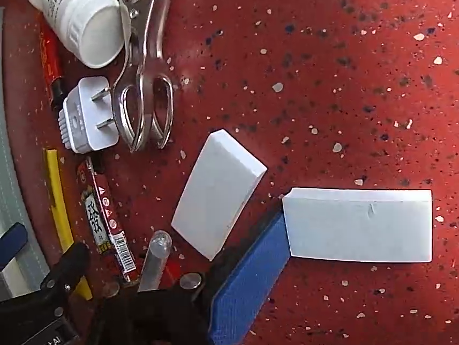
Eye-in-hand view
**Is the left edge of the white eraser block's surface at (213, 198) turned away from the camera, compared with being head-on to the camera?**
yes

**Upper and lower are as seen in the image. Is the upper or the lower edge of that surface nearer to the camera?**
the upper edge

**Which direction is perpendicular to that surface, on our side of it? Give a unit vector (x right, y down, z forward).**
[-0.52, 0.30, -0.80]

